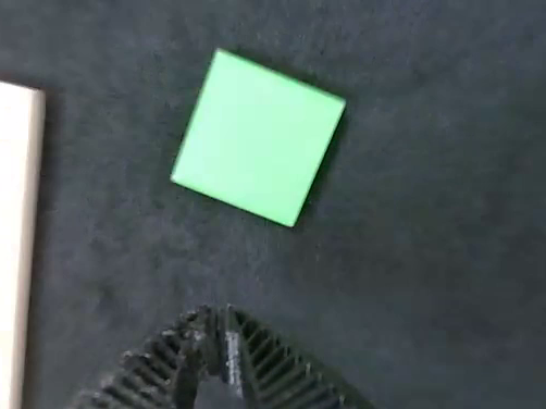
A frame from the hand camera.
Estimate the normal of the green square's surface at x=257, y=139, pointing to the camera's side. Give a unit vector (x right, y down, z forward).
x=0.03, y=0.16, z=-0.99

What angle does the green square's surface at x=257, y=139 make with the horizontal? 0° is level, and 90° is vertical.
3 degrees

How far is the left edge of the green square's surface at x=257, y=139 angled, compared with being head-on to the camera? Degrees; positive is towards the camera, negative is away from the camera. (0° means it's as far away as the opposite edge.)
0

